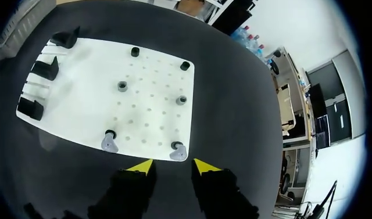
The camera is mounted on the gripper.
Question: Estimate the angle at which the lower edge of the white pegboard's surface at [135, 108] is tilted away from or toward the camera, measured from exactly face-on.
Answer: Toward by 17°

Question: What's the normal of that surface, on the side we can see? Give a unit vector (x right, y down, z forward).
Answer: (0.44, -0.27, -0.86)

